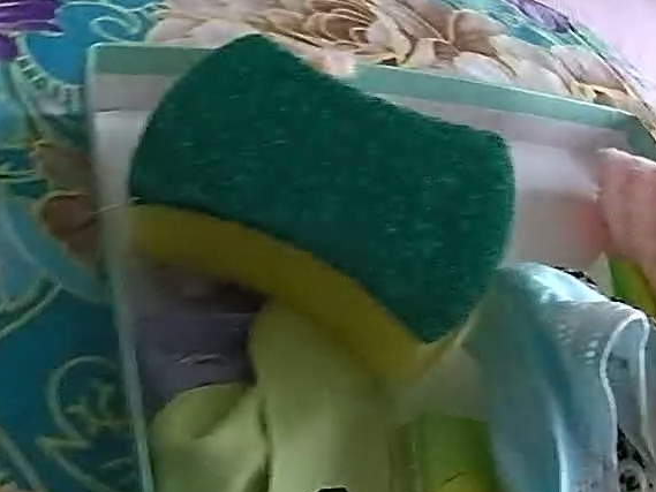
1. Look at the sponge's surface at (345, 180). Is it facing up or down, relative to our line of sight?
Up
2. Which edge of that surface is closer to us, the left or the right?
Left
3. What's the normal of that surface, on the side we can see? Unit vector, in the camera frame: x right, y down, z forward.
x=0.20, y=-0.57, z=-0.80
